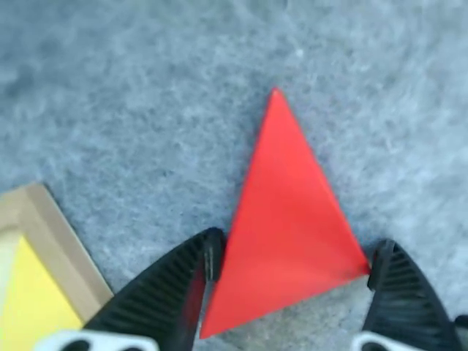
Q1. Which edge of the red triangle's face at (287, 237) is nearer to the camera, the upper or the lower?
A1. the upper edge

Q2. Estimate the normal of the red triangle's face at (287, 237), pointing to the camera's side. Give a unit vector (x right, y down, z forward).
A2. (-0.07, 0.29, -0.95)

